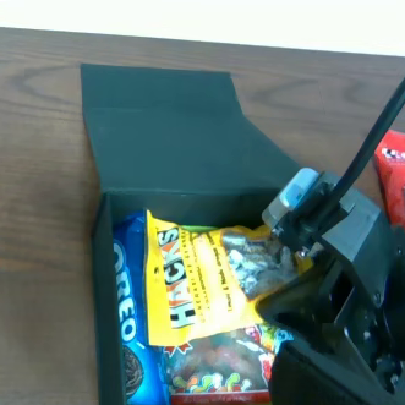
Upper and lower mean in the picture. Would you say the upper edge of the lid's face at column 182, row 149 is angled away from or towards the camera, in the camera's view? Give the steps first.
Normal (right, down, forward): (0.23, -0.83, -0.50)
Result: Away

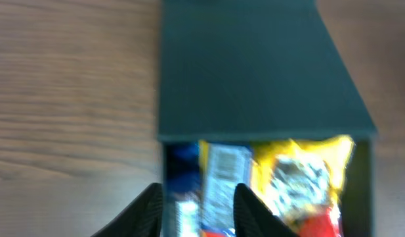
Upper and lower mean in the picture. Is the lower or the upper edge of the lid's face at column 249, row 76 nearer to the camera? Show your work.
Normal (right, down, forward): (0.10, -0.47, -0.88)
Result: Lower

